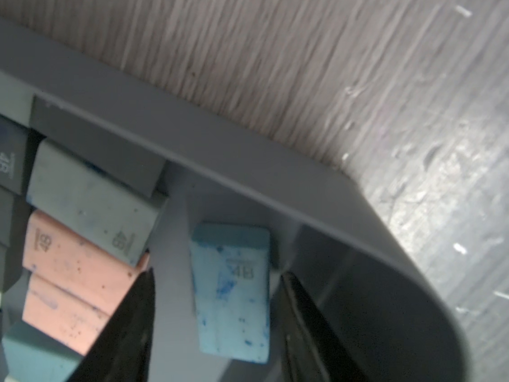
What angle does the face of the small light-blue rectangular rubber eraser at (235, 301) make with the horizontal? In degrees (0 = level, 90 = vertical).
4 degrees.
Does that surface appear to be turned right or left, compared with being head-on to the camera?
Left.
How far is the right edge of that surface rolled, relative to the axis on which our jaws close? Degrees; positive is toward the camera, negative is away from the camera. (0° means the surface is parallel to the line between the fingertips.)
13
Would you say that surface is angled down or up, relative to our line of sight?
Down.
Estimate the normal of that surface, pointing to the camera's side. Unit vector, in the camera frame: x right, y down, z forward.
(-0.15, 0.46, -0.87)
